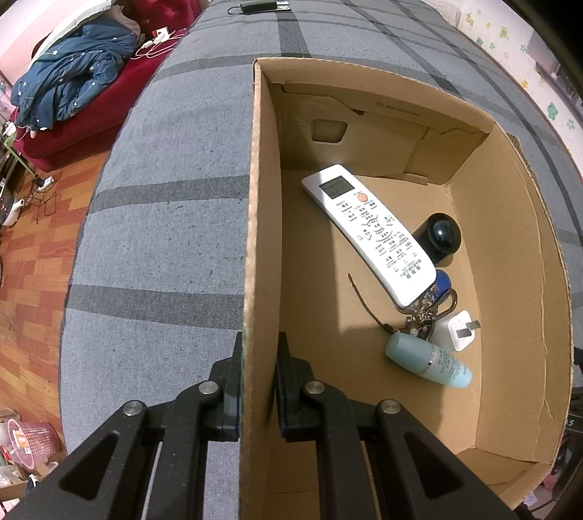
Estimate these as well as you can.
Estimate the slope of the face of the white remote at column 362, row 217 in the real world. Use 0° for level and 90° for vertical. 6°
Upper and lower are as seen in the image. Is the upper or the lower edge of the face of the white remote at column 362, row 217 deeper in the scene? Upper
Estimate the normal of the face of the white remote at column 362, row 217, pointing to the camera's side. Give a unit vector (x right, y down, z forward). [-0.02, -0.43, -0.90]
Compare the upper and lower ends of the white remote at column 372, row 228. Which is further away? Upper
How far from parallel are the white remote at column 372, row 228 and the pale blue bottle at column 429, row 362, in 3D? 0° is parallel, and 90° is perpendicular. 31°
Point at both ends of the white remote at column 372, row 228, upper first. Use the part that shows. column 314, row 167 and column 423, row 295
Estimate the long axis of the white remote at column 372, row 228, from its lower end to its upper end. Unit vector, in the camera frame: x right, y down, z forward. [-0.54, -0.76, 0.36]
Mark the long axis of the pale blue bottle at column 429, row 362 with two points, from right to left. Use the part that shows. column 470, row 383 and column 387, row 341
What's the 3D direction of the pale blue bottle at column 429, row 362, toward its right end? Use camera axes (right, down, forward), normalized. [0.89, 0.42, -0.15]
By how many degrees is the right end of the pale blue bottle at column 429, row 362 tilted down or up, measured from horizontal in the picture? 27° down
